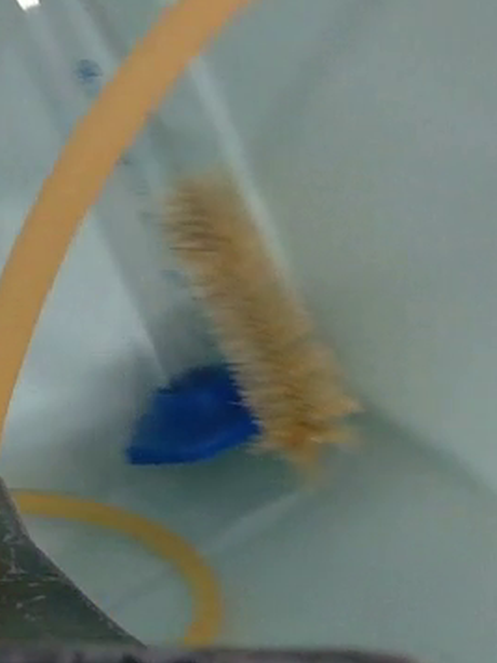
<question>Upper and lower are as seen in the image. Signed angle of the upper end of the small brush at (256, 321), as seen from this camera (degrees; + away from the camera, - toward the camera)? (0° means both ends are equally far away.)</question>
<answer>-2</answer>
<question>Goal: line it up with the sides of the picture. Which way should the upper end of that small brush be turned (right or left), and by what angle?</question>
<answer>turn it right by 27 degrees</answer>
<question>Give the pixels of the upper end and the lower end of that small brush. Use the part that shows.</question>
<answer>(185, 180) and (328, 466)</answer>
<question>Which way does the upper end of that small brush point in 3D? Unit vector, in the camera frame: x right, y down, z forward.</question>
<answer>[-0.44, -0.90, -0.04]</answer>
